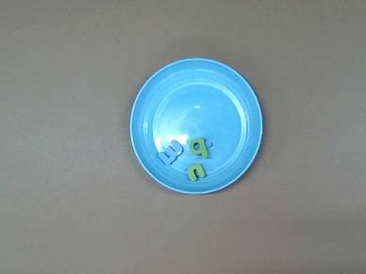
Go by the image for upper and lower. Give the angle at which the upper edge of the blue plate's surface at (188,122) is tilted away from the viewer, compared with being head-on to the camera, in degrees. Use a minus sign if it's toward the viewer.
8

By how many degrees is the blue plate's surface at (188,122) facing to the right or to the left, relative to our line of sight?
to the left by 4°

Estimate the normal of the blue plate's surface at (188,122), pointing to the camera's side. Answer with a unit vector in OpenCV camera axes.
x=-0.08, y=-0.10, z=-0.99

